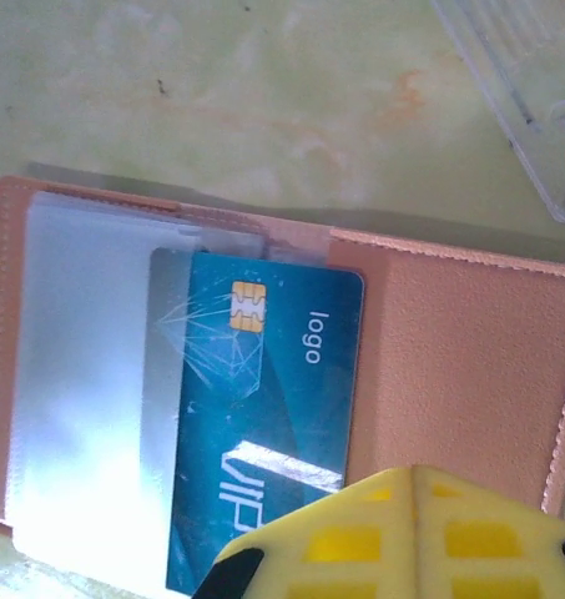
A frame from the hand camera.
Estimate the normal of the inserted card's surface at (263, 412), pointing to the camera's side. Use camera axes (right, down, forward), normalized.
x=-0.40, y=0.08, z=-0.91
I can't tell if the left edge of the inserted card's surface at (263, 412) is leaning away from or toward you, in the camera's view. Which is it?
away
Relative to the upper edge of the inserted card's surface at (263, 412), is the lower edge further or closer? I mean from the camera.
further
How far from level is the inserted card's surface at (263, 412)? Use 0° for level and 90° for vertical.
5 degrees
